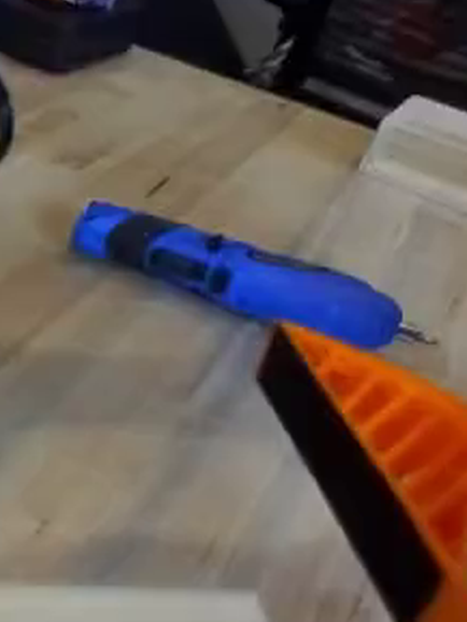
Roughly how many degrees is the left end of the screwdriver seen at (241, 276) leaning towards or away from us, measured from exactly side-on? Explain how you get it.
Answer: Ends: left (76, 222); right (434, 340)
Axis, right to left (right, down, forward): x=-0.94, y=-0.35, z=-0.03
Result: 1 deg towards us
